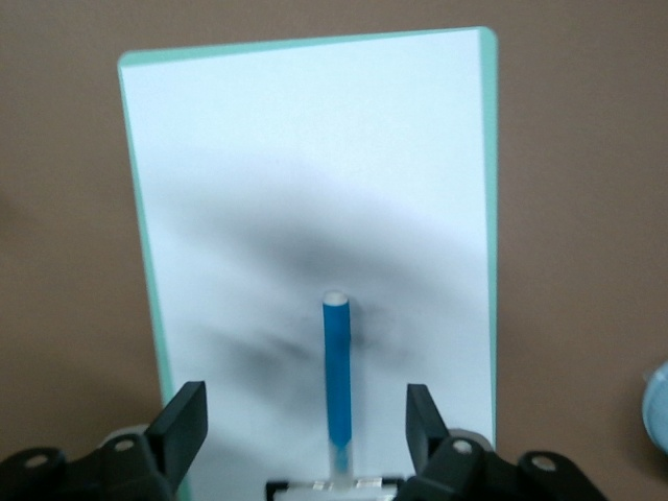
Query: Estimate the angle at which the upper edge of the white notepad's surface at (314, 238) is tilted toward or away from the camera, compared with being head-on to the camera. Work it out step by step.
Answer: Normal (right, down, forward): (-0.03, 0.15, -0.99)
Result: toward the camera by 7 degrees
